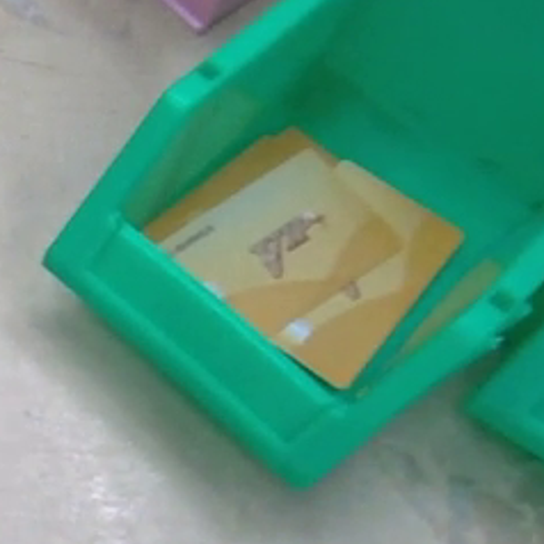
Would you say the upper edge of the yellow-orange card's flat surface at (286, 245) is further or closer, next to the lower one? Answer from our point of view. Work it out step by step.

Normal (right, down, forward): [0.37, -0.51, -0.78]
Result: Further.

